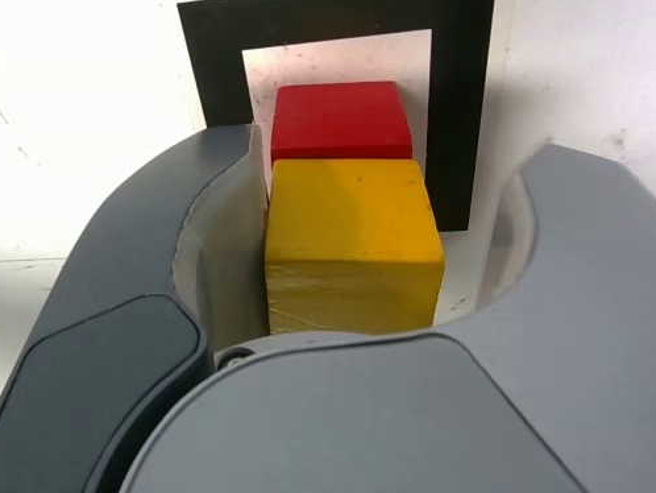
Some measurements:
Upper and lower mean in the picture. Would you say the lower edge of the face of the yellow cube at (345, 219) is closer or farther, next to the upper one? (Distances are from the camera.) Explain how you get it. Normal (right, down, forward): [0.04, -0.68, -0.73]
Result: closer
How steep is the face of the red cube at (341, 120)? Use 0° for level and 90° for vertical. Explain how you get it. Normal (right, down, forward): [-0.01, -0.71, -0.70]
Up: [0.02, 0.70, -0.71]
Result: 90°
